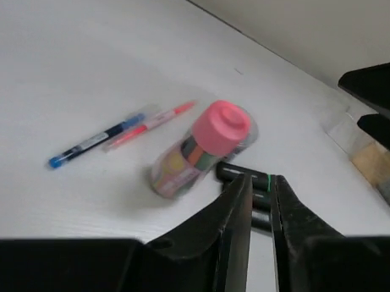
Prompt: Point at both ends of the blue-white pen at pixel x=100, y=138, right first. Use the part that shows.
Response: x=145, y=114 and x=49, y=165

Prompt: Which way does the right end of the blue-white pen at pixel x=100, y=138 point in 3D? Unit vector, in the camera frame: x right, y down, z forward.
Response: (0.55, -0.43, 0.72)

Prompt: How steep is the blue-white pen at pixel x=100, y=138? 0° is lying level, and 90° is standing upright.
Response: 1°

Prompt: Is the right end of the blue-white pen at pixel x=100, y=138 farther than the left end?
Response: Yes

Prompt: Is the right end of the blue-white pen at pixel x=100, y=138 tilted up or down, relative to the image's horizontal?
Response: Up

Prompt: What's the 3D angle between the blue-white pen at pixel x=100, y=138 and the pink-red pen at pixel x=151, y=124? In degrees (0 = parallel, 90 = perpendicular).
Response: 3°

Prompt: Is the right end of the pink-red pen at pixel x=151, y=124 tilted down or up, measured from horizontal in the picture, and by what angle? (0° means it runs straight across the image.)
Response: 27° up

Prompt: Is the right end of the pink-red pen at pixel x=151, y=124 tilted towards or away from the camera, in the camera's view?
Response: Away

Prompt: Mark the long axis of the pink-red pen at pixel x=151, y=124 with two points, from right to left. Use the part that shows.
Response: x=194, y=101 and x=104, y=148

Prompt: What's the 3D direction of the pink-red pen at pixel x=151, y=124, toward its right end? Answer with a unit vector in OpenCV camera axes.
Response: (0.59, -0.42, 0.69)

